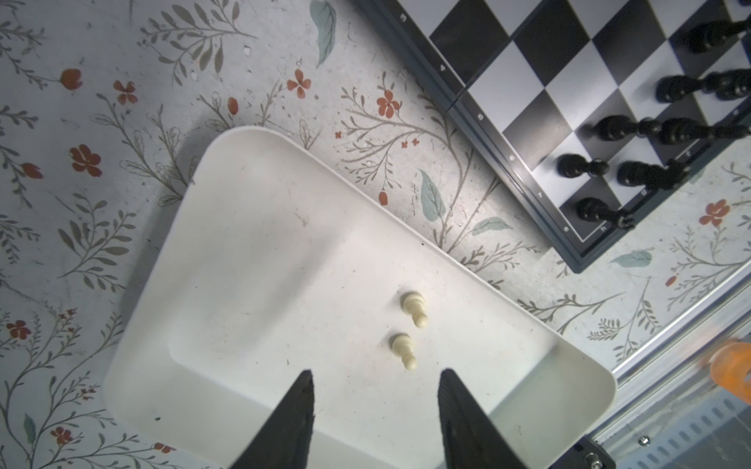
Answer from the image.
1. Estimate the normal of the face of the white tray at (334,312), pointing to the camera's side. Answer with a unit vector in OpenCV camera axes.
(0.05, 0.30, -0.95)
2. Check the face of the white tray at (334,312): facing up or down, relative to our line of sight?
down
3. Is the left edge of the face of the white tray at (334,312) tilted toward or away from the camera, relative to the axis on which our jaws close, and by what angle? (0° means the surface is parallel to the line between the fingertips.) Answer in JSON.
{"direction": "toward", "degrees": 2}
